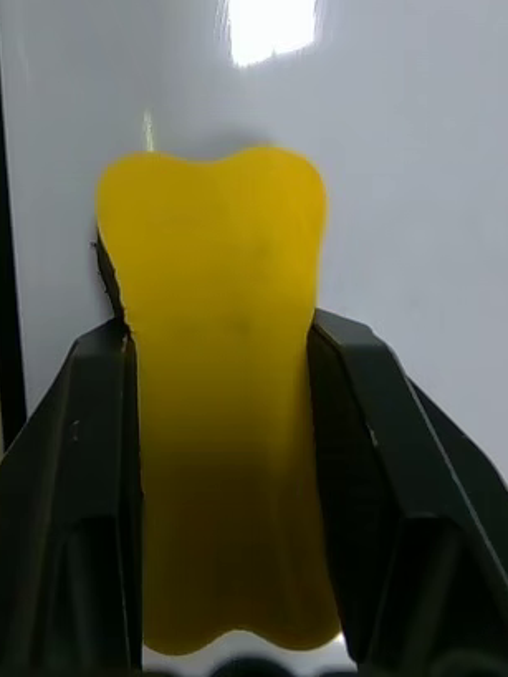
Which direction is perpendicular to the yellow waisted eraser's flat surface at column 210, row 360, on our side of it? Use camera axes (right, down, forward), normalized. (0.16, -0.02, -0.99)
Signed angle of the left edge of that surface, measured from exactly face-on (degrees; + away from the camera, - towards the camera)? -5
